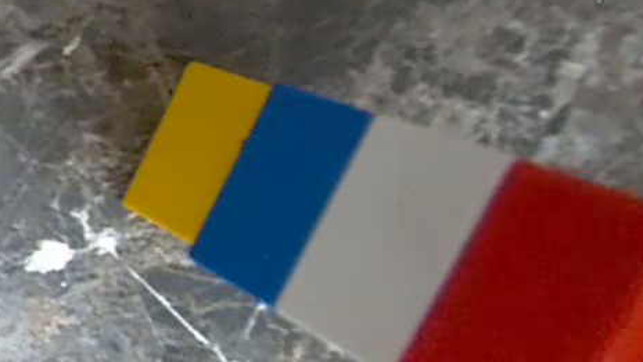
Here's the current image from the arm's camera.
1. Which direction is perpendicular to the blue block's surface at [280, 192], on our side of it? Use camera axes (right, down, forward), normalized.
[-0.61, -0.32, -0.73]
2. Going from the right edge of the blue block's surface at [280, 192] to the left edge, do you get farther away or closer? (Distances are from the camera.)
Farther away.
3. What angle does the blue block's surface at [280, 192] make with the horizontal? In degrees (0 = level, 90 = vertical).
90 degrees.
